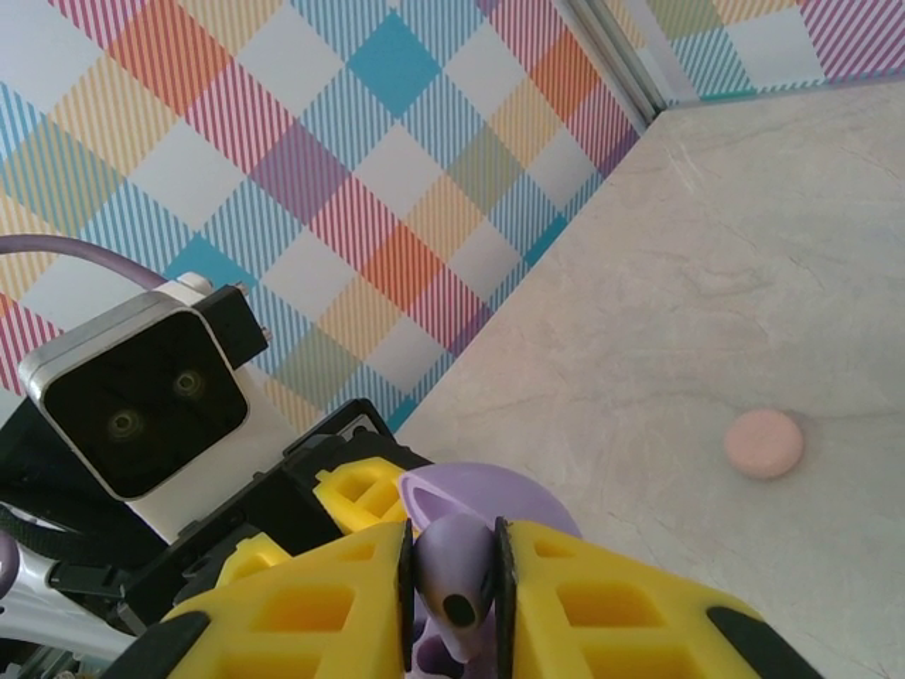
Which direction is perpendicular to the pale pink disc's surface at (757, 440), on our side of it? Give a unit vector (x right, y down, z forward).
x=-0.65, y=-0.56, z=-0.52

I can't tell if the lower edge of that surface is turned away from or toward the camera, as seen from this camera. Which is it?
toward

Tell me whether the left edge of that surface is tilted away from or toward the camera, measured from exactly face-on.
away

